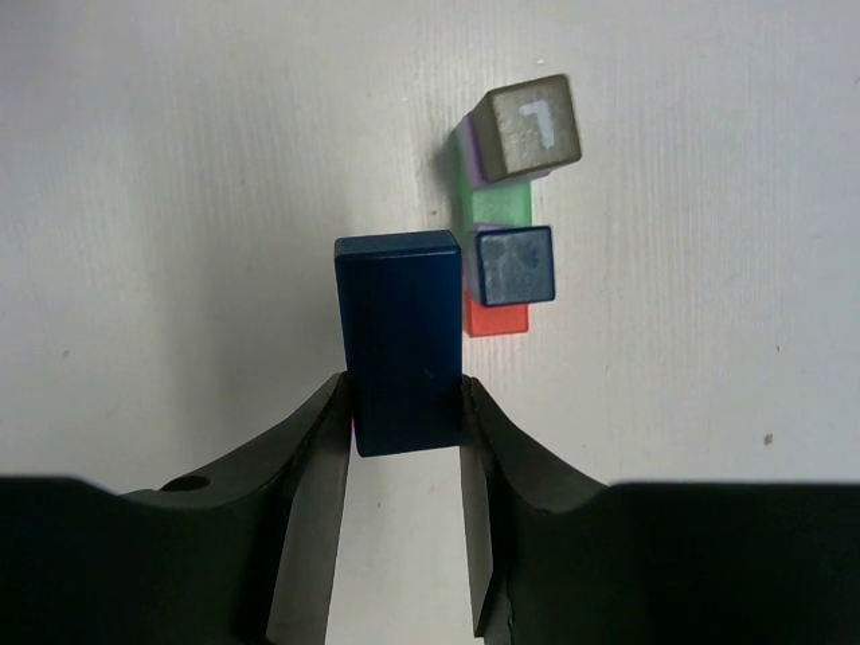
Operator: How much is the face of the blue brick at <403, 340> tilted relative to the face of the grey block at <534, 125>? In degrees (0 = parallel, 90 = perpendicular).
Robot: 17 degrees
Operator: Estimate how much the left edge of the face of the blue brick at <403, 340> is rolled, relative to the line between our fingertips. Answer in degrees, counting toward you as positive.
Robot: 7
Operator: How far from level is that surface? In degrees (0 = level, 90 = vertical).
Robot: 16 degrees
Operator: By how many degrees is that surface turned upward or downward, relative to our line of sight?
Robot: 28 degrees downward
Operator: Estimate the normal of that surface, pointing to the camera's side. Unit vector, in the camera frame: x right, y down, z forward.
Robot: (0.12, 0.43, -0.89)
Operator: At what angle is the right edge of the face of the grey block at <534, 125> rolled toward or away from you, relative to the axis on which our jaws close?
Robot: 5 degrees away from me
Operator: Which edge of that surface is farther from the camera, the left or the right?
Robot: the right edge
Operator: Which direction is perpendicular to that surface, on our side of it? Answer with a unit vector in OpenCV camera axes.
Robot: (0.08, 0.16, -0.98)
